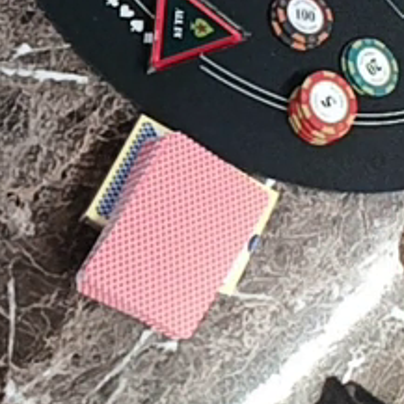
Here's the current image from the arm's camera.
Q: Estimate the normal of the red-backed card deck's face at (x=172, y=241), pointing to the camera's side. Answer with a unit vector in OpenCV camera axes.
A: x=0.27, y=-0.12, z=-0.96
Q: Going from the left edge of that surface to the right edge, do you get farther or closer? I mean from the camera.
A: farther
